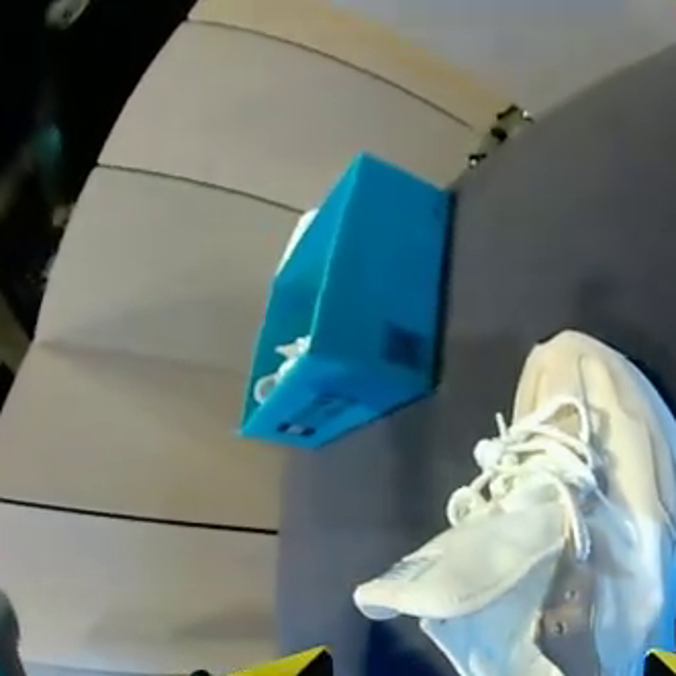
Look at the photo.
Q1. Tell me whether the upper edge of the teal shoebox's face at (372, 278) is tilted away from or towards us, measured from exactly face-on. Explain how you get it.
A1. Normal (right, down, forward): (0.40, -0.37, -0.84)
Result: Away from us

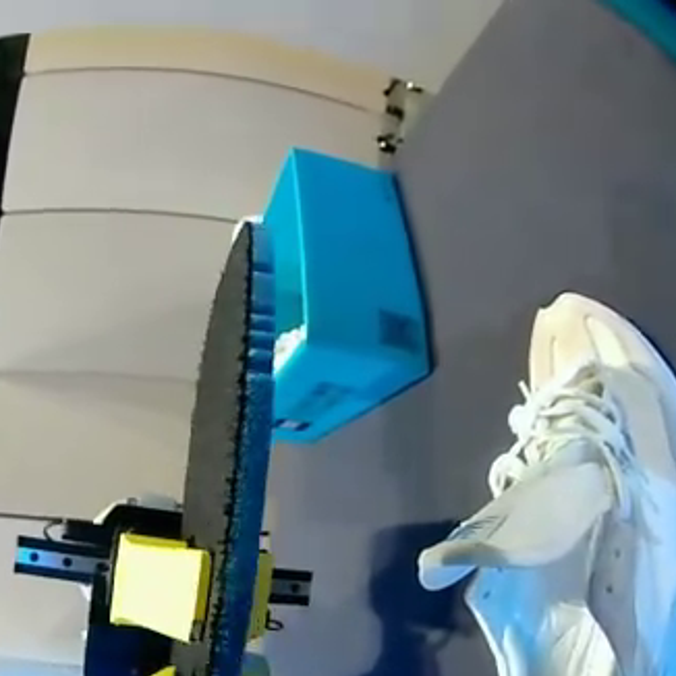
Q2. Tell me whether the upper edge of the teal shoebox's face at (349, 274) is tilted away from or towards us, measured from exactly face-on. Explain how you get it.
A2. Normal (right, down, forward): (0.43, -0.43, -0.80)
Result: Away from us

